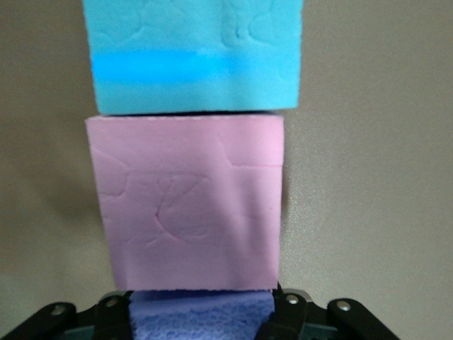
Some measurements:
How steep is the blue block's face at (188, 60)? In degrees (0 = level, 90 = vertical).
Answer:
1°.
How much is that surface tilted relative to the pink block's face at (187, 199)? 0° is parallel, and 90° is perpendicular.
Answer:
2°.
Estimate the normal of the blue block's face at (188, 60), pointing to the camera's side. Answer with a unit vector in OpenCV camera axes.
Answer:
(0.03, 0.29, -0.96)
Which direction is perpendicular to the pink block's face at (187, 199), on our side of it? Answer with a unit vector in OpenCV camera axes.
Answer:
(0.04, 0.25, -0.97)
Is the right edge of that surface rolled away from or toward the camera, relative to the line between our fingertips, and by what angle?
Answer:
Away by 2°.
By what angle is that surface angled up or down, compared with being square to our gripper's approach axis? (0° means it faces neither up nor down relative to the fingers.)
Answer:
Down by 8°.
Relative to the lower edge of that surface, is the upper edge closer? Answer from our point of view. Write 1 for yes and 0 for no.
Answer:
1
